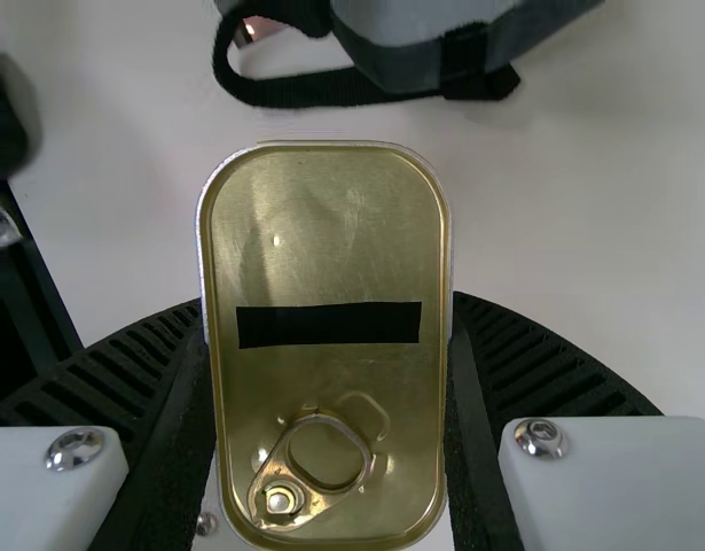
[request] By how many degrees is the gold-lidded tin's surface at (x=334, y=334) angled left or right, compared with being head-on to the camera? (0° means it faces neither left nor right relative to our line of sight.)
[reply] 2 degrees left
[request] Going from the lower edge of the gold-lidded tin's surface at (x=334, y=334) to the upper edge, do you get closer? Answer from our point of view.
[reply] Yep
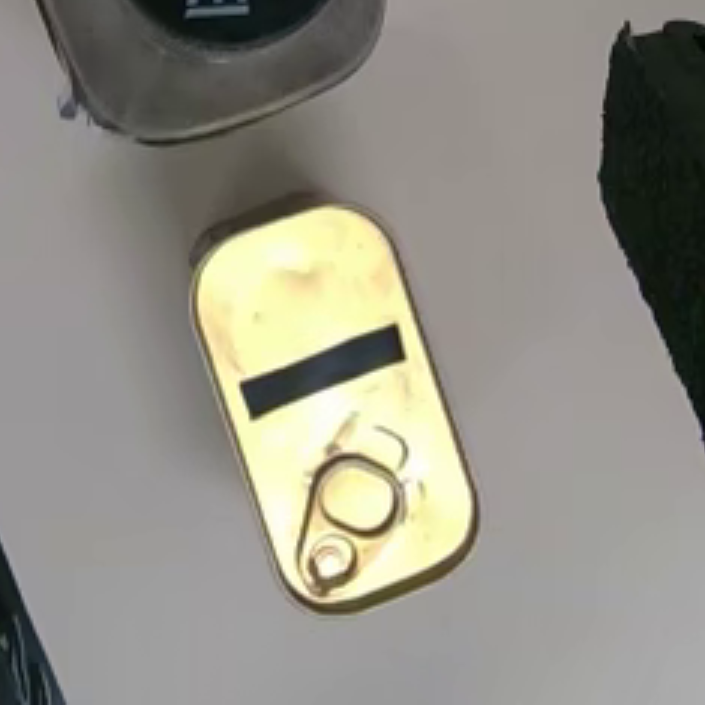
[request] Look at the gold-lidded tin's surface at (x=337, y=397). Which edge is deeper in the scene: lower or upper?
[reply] The lower edge
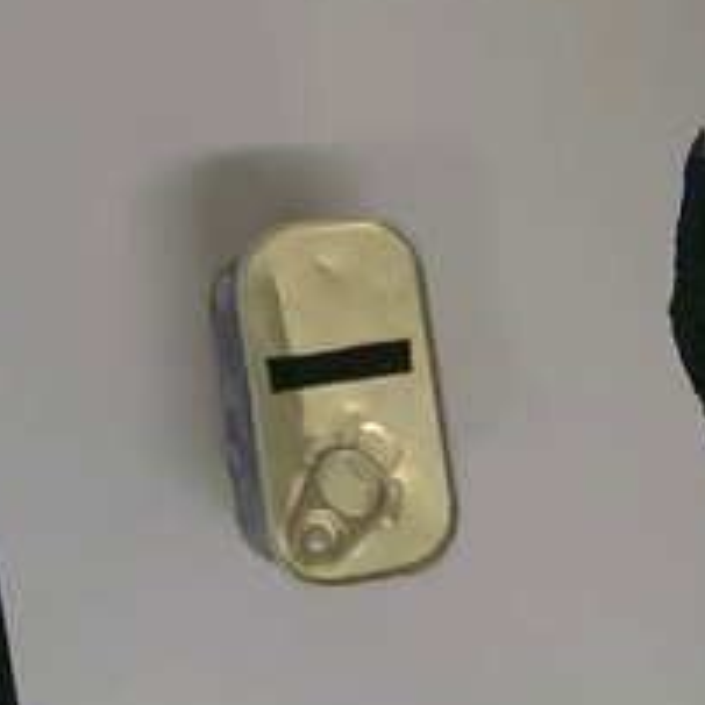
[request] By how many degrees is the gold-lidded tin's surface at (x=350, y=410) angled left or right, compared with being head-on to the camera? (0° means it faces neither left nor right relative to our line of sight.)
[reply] 17 degrees right
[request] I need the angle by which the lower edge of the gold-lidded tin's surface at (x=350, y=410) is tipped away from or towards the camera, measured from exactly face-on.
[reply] 2 degrees towards the camera
